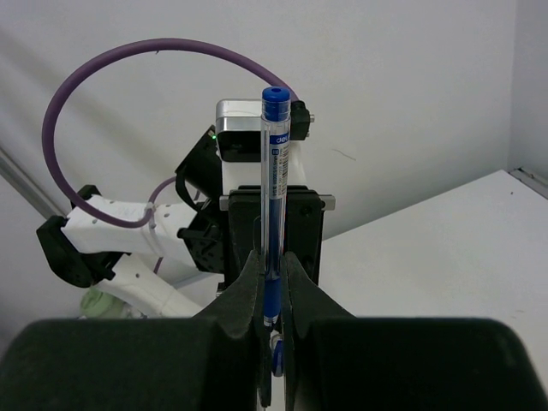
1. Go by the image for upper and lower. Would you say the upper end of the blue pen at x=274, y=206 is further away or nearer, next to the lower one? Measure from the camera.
nearer
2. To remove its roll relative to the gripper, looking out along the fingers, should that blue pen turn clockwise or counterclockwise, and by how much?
turn it 2 degrees counterclockwise
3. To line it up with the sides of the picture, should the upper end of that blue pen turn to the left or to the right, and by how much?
turn it 1 degree to the left
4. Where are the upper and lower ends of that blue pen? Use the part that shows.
x=276, y=87 and x=271, y=325
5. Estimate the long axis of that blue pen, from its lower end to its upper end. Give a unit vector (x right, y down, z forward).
x=0.02, y=-0.78, z=-0.62
